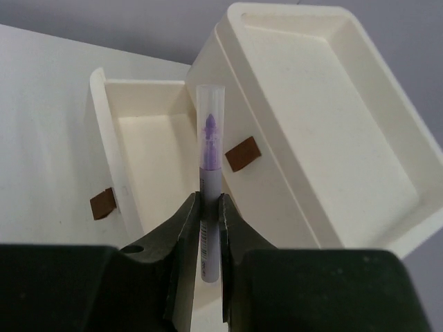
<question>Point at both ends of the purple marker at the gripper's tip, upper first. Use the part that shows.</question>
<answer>(211, 85) and (209, 282)</answer>
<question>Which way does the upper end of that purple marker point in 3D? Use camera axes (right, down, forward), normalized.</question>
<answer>[0.03, -0.93, -0.36]</answer>
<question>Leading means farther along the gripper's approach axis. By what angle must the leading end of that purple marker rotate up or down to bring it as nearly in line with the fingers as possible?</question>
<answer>turn it down by 61°</answer>
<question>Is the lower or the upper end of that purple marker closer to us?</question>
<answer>upper</answer>
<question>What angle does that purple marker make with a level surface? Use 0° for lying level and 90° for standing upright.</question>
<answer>42°</answer>
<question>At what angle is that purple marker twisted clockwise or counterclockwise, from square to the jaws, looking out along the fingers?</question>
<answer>clockwise by 1°</answer>
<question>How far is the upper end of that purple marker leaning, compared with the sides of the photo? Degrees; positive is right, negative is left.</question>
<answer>1</answer>
